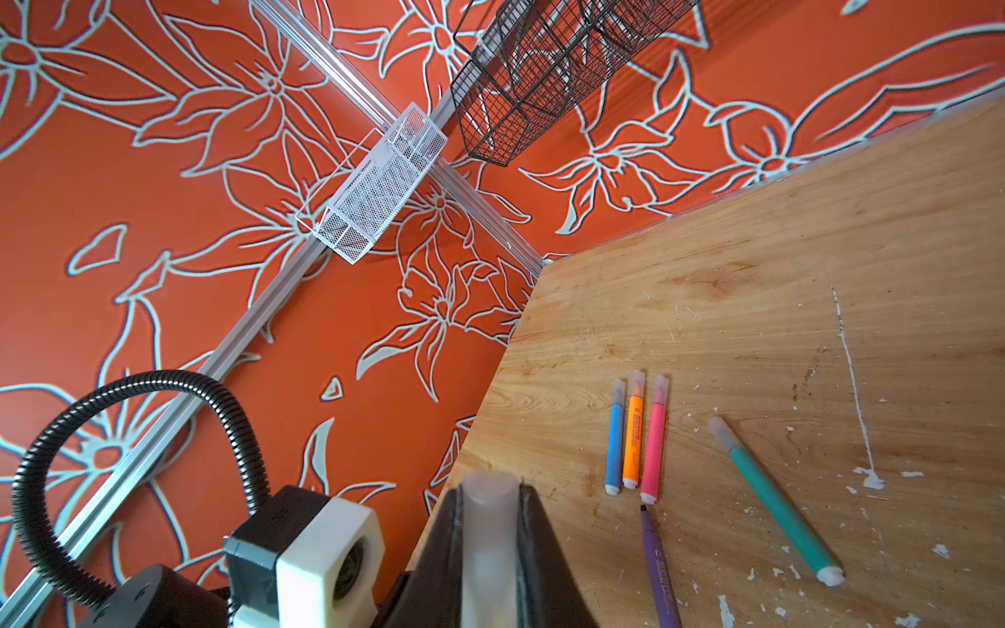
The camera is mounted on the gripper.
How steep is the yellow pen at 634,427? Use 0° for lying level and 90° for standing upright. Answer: 1 deg
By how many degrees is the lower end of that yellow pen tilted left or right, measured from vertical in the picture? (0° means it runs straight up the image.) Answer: Left by 4 deg
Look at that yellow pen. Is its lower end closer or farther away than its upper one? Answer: Closer
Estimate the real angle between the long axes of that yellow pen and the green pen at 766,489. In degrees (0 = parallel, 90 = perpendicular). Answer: 30 deg
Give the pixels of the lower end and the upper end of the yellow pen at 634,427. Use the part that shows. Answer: 629,488 and 638,370
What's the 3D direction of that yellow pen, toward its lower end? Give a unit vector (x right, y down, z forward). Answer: (-0.30, 0.75, -0.59)
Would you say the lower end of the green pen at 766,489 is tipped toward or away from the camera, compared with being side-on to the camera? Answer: Toward the camera
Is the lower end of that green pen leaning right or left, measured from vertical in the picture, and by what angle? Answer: Right by 37 deg
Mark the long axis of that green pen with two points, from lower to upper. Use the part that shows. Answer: 837,585 and 711,417
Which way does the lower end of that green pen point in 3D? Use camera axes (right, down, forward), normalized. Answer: (0.07, 0.50, -0.86)
